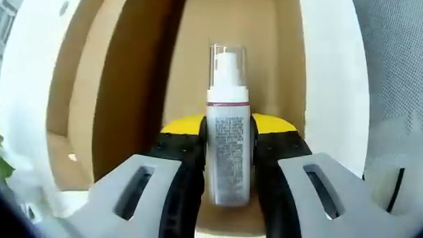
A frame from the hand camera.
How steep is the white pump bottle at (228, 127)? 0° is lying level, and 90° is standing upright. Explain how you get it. Ends: lower (230, 207); upper (227, 44)
Axis, upper to lower (right, down, forward): [0.00, 1.00, 0.03]
Up: [-0.14, 0.03, -0.99]
Result: 0 degrees.
